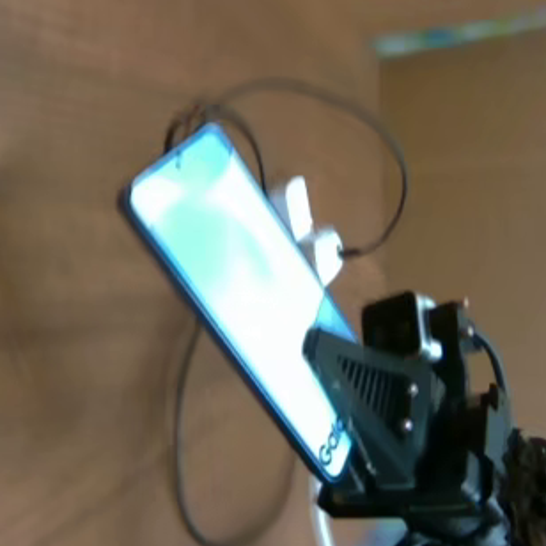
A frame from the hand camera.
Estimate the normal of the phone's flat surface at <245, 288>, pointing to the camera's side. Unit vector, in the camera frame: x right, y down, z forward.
(0.68, -0.30, -0.67)
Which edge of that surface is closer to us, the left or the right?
the left edge
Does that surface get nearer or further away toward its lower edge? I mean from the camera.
nearer
